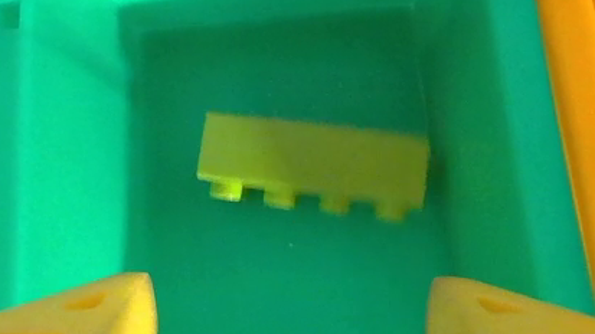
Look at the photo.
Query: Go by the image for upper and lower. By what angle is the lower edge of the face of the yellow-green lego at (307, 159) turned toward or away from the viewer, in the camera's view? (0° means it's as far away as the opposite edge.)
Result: 3 degrees toward the viewer
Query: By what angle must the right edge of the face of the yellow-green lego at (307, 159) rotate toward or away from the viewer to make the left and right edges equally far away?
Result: Turn it 1 degree away from the viewer
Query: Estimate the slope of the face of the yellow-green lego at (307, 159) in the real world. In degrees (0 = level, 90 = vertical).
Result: 6 degrees
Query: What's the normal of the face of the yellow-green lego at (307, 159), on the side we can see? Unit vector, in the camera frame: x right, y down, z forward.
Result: [-0.03, -0.03, -1.00]
